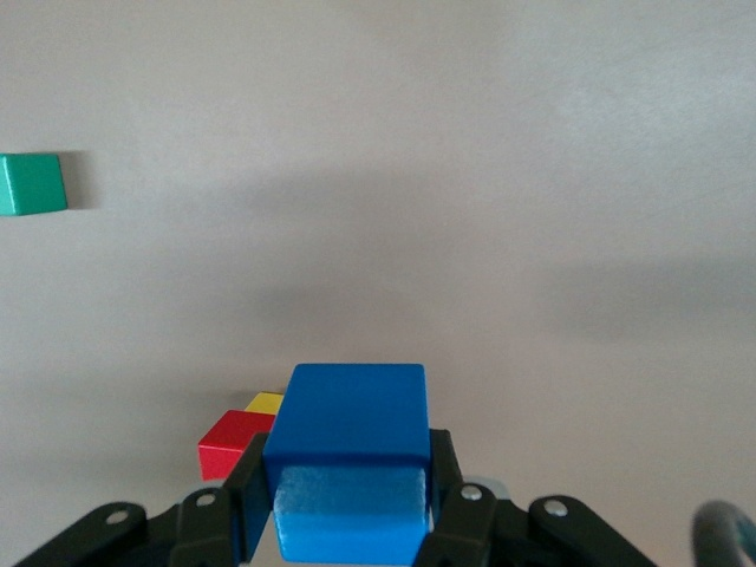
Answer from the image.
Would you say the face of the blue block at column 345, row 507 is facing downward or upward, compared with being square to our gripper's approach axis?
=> down
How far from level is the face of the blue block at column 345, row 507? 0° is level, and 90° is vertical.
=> 7 degrees
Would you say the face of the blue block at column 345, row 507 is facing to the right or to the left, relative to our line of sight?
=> left
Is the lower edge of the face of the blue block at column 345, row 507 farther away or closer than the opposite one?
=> farther away
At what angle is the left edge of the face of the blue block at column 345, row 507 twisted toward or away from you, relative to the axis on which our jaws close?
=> 6 degrees away
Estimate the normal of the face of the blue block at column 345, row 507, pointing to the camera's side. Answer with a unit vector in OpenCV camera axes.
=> x=-0.10, y=0.36, z=-0.93
